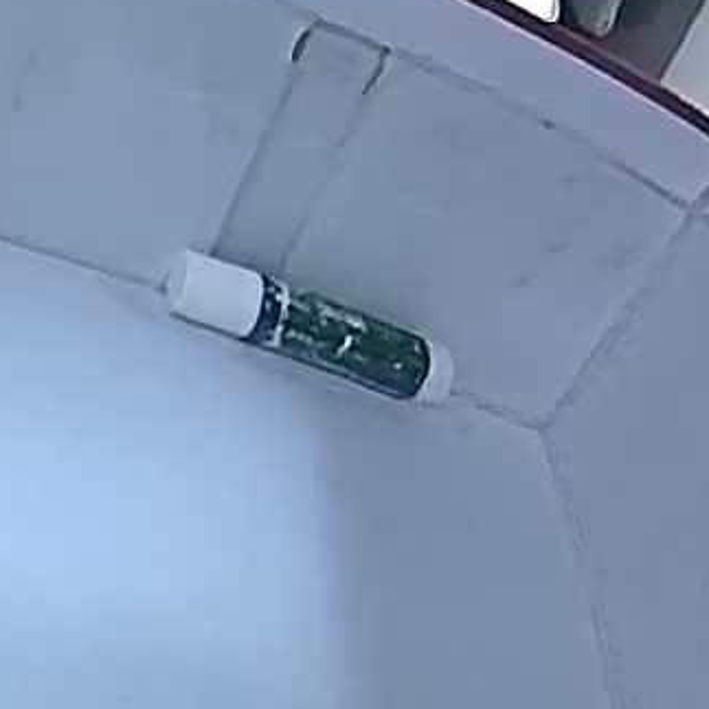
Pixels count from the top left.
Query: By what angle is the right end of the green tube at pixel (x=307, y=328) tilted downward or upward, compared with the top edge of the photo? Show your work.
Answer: Ends: right (x=449, y=386); left (x=162, y=277)
Result: 21° down
